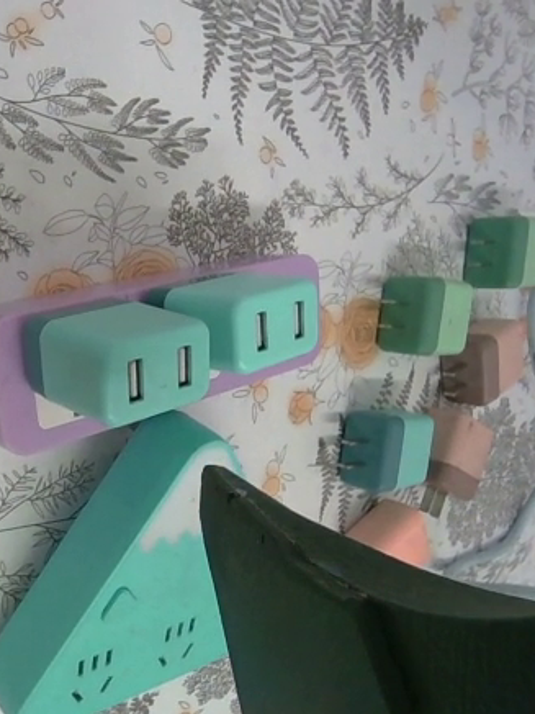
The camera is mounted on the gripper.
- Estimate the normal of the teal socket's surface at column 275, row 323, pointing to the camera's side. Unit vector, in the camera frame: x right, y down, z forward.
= [0.75, 0.14, -0.64]
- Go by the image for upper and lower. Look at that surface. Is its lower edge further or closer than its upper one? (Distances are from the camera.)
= Further
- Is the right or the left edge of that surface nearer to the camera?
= Left
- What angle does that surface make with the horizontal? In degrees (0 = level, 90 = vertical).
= 2°
